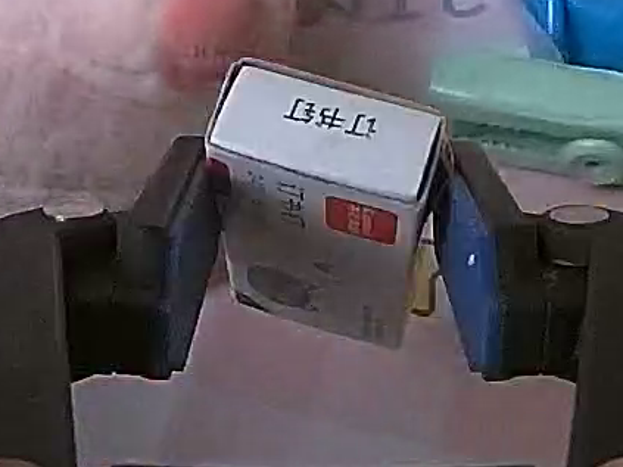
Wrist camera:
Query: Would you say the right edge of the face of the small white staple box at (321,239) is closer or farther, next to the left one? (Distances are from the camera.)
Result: Closer
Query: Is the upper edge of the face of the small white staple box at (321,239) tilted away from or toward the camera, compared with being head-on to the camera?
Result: Toward
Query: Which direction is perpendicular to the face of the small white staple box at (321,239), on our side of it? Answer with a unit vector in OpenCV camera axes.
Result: [-0.31, 0.77, -0.56]
